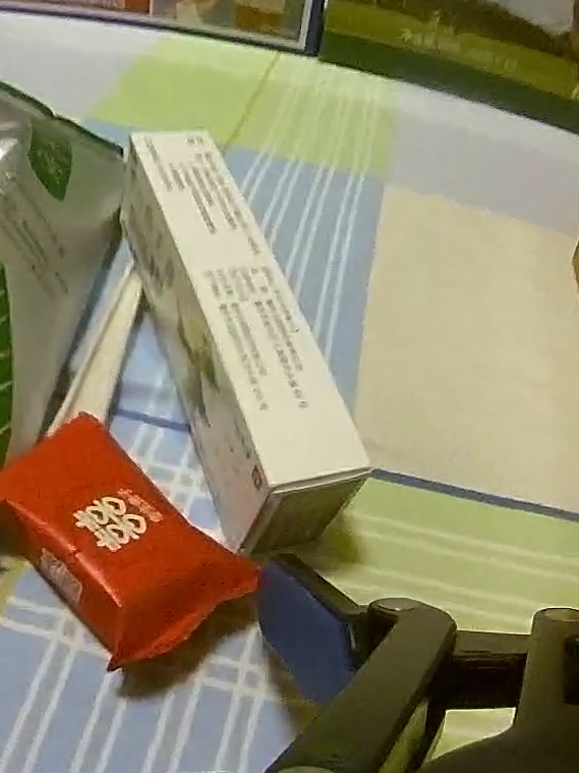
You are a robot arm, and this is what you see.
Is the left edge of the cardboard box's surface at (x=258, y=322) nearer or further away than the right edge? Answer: nearer
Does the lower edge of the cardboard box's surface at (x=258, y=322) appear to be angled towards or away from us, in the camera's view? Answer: towards
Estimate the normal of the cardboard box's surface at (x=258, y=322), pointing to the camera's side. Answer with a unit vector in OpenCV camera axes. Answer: [0.24, -0.58, -0.78]
